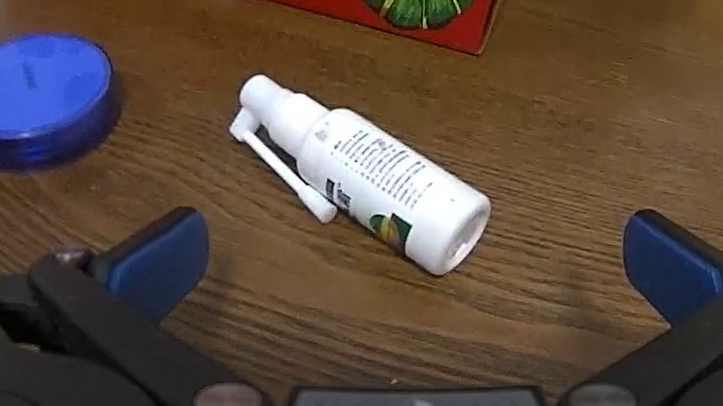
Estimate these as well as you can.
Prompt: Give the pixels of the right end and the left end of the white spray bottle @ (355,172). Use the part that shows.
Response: (478,243) and (236,98)

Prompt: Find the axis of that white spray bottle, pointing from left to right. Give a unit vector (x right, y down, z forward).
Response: x=0.73, y=0.46, z=-0.51

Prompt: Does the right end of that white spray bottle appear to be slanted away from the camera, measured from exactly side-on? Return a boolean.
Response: False

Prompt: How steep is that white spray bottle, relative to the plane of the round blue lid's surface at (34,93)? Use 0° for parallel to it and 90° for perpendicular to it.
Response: 7°

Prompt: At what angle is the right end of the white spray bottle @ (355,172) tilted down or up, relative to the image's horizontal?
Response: 31° down

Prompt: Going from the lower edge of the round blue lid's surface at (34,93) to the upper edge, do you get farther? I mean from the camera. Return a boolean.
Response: True

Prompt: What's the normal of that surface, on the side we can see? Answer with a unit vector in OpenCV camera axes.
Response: x=0.09, y=-0.68, z=-0.73

